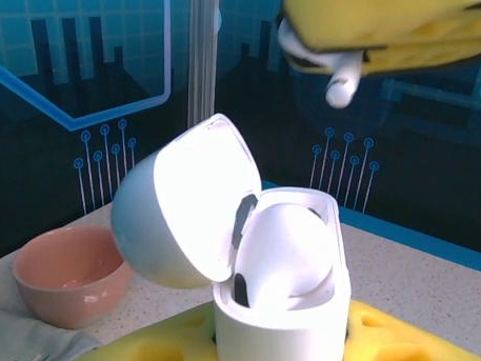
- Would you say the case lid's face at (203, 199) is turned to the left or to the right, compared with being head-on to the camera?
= To the right.
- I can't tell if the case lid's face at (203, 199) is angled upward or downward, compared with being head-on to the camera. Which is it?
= Upward.
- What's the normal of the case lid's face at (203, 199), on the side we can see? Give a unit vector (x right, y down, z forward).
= (0.68, -0.38, -0.63)
